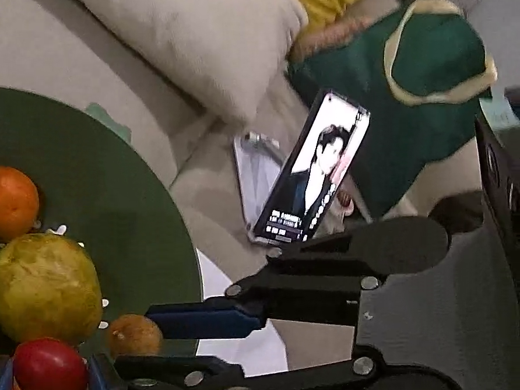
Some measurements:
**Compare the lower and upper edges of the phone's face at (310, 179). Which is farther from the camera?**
the lower edge

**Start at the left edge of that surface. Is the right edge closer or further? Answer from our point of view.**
further

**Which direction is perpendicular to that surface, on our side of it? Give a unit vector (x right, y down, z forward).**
[0.43, 0.47, -0.77]

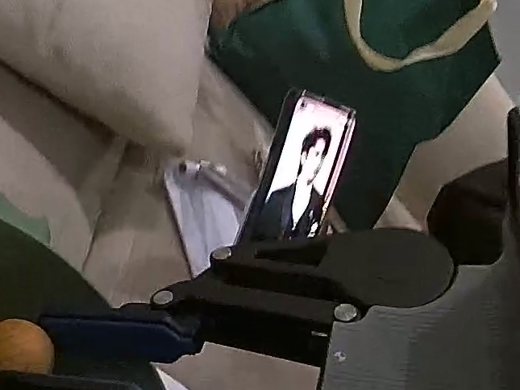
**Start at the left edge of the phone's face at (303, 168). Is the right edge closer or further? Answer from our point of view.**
further

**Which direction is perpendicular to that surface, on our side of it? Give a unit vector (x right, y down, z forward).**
[0.62, 0.35, -0.70]

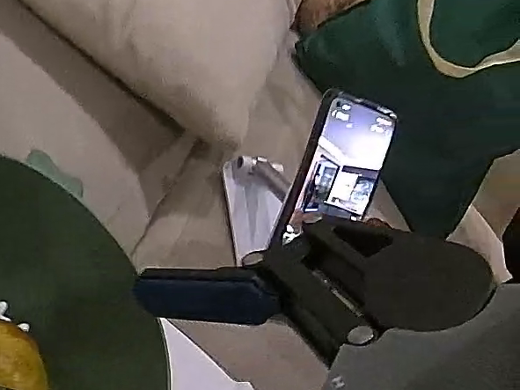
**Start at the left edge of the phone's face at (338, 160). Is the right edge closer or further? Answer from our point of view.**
further

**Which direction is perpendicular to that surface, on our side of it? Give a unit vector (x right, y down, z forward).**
[0.44, 0.38, -0.81]

